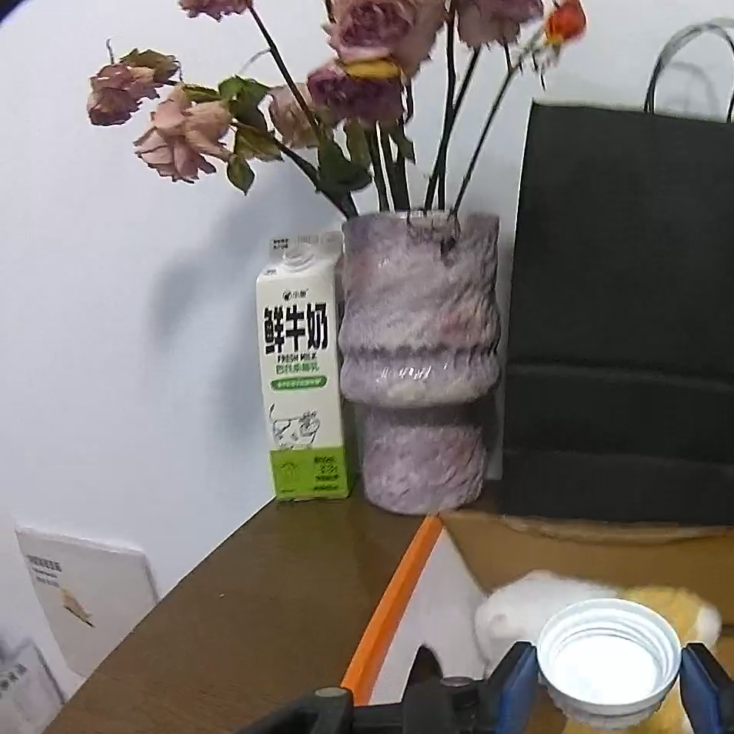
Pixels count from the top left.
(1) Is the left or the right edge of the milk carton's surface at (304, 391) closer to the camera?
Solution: Right
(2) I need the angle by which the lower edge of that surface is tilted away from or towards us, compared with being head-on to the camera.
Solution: Away by 13 degrees
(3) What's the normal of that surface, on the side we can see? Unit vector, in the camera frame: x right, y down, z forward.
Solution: (-0.17, 0.17, -0.97)
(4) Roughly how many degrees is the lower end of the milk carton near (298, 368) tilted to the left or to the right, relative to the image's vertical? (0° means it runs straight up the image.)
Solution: Right by 4 degrees
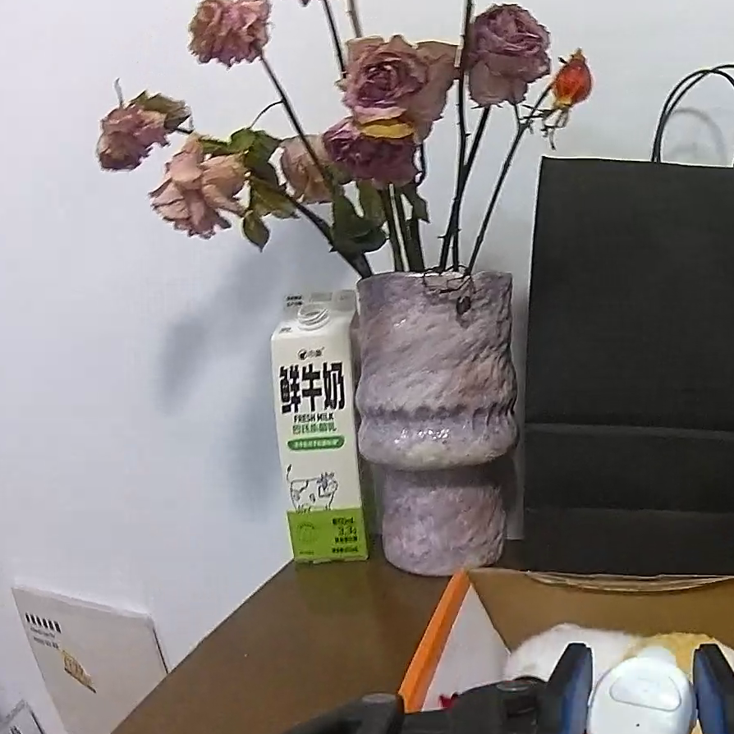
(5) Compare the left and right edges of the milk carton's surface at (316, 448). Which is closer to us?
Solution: Right
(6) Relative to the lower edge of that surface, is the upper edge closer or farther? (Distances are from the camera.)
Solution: Closer
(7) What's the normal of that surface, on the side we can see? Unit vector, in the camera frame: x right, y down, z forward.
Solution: (-0.18, 0.08, -0.98)
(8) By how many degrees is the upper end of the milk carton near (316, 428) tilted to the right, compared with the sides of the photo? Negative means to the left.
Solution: -4
